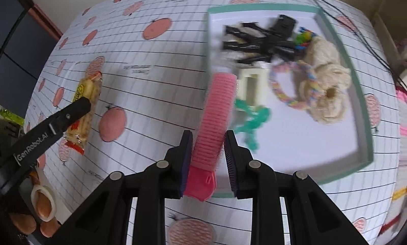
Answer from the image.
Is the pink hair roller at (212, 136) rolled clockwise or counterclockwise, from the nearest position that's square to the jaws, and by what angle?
clockwise by 17°

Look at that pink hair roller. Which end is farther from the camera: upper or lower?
the upper end

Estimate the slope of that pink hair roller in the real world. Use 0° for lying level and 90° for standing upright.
1°

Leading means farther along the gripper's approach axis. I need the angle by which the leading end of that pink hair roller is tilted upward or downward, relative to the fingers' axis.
upward by 53°

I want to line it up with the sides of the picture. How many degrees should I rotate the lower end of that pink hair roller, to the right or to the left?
turn it to the right by 14°

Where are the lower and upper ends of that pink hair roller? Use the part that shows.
(195, 200) and (226, 72)

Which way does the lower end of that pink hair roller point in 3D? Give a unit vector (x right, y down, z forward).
(-0.24, 0.95, -0.19)

